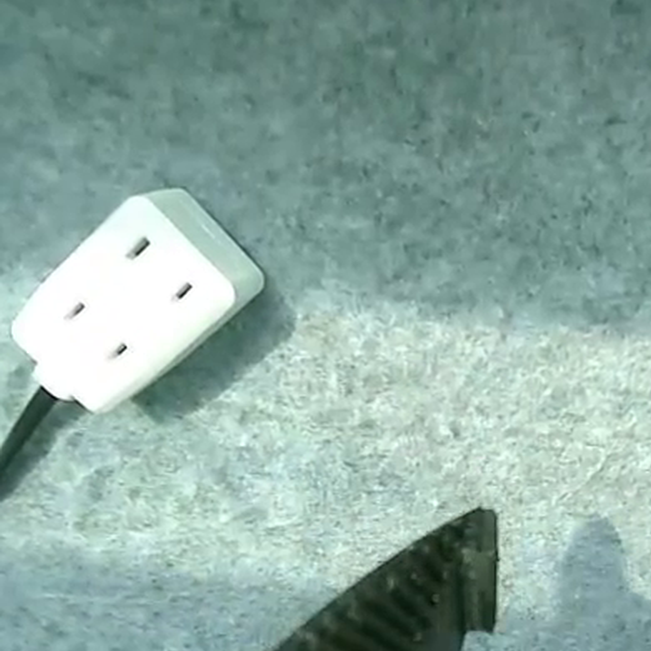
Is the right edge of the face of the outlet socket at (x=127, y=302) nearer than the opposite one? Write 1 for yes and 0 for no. 1
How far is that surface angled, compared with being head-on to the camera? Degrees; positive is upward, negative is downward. -16
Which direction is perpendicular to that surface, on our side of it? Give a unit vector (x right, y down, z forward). (-0.32, 0.26, -0.91)
